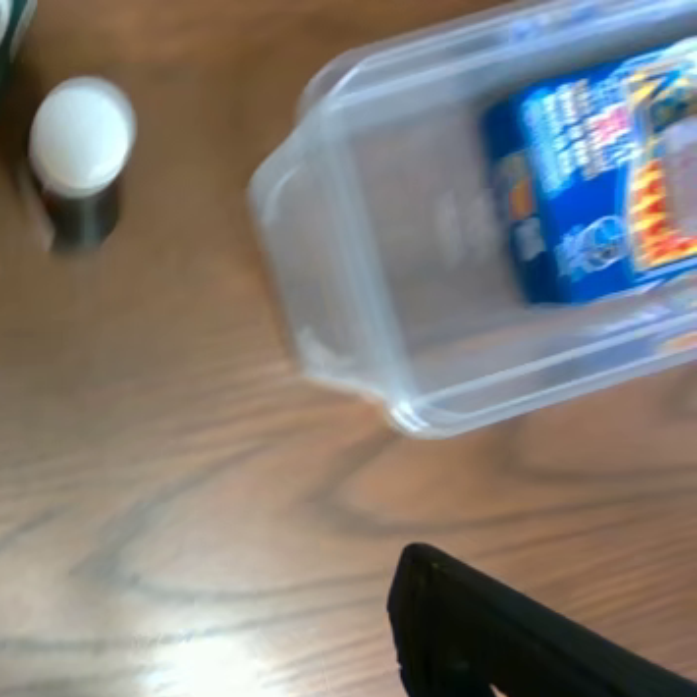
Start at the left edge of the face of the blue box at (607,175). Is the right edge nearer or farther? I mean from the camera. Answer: farther
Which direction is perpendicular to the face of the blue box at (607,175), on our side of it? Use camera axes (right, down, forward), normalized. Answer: x=0.45, y=0.03, z=-0.89
